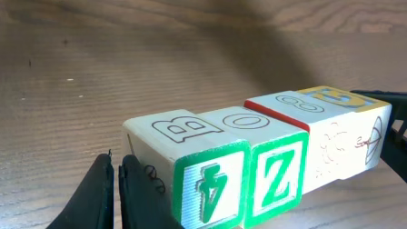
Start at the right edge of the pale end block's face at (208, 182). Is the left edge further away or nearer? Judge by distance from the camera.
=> nearer
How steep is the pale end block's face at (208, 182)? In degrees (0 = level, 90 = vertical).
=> 21 degrees
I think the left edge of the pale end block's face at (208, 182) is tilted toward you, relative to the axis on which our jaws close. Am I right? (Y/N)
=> Y
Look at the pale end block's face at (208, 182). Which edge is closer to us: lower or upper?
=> upper
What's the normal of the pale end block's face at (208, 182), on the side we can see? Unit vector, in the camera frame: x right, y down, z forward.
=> x=0.64, y=0.27, z=-0.72
